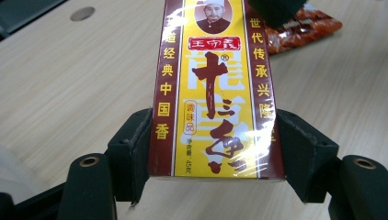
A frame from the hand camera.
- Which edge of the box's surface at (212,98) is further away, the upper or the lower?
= The upper edge
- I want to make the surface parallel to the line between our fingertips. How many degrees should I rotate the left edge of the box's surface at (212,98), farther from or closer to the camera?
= Turn it closer to the camera by 1 degree
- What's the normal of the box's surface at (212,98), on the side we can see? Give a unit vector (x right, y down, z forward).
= x=-0.02, y=-0.37, z=-0.93
